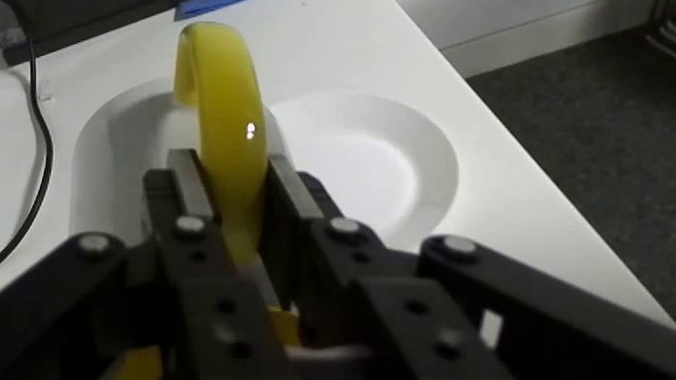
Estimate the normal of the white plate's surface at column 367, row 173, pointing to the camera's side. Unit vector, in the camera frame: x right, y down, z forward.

x=-0.13, y=-0.67, z=-0.73

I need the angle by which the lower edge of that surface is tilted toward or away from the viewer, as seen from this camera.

44 degrees toward the viewer

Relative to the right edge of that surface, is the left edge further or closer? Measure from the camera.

Further

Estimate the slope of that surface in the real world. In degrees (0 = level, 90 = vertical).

1 degree

